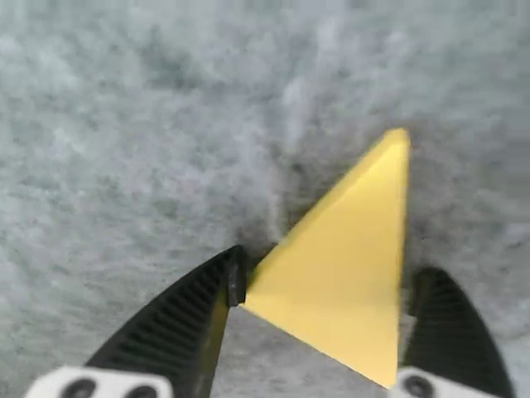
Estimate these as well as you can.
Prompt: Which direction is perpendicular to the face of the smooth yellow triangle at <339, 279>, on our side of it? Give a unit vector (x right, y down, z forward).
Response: x=-0.15, y=0.43, z=-0.89

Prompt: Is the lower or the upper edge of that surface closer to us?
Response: Upper.

